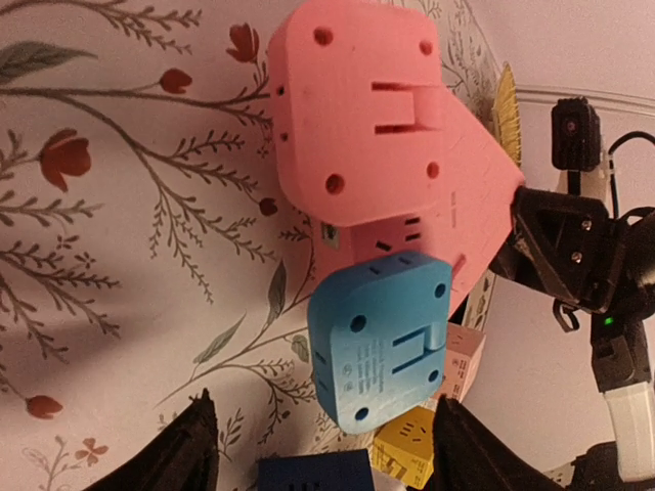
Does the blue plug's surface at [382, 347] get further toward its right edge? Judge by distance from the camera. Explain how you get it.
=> Normal (right, down, forward): x=0.45, y=0.24, z=-0.86
Result: yes
